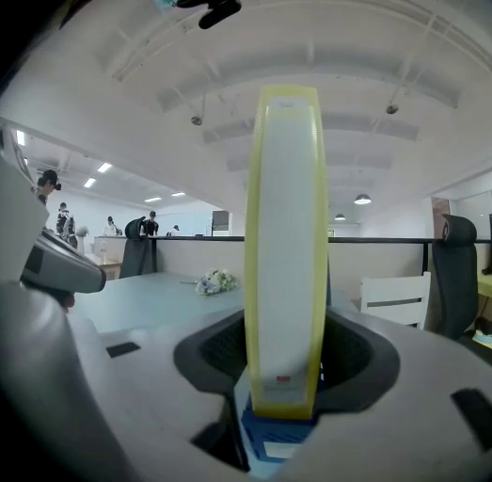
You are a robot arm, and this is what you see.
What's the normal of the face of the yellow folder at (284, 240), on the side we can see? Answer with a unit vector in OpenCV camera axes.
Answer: (-0.25, -0.05, -0.97)
